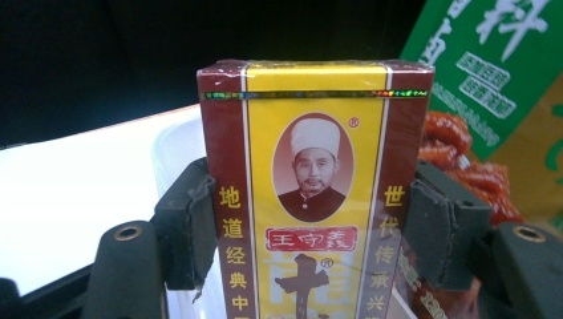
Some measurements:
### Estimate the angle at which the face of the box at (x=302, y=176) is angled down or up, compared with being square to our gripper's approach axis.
down by 1°

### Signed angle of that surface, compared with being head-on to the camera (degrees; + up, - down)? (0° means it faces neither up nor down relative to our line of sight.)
-22

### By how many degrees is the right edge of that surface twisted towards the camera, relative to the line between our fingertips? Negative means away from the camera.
1

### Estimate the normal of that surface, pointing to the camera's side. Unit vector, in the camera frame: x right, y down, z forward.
[-0.01, 0.32, -0.95]

